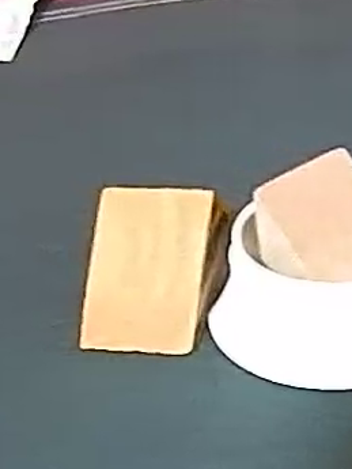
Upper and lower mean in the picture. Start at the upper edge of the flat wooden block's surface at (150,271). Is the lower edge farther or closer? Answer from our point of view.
Closer
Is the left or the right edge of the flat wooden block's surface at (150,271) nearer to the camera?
Right
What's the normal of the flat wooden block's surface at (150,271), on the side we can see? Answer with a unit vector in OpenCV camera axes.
x=-0.30, y=-0.20, z=-0.93
